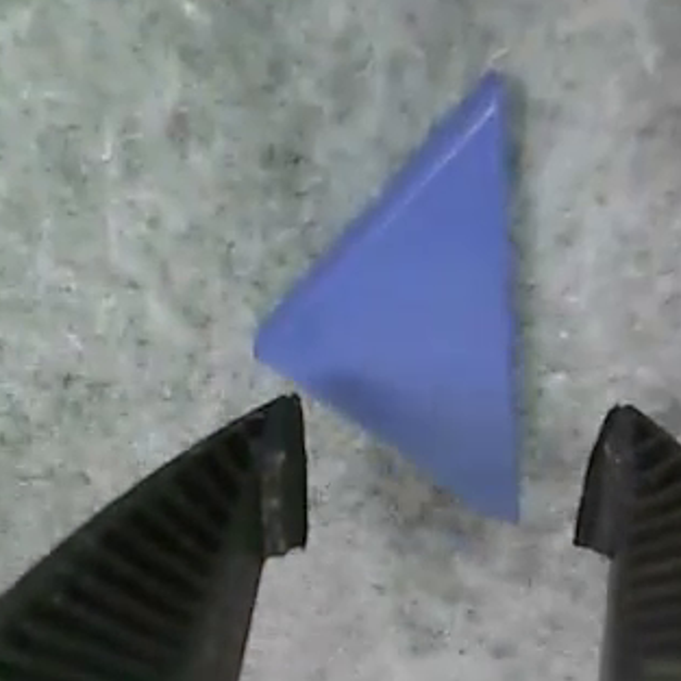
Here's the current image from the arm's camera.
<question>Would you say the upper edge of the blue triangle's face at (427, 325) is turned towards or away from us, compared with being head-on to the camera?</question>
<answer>towards us</answer>
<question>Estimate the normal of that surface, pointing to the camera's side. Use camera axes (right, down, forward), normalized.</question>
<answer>[-0.01, 0.52, -0.85]</answer>
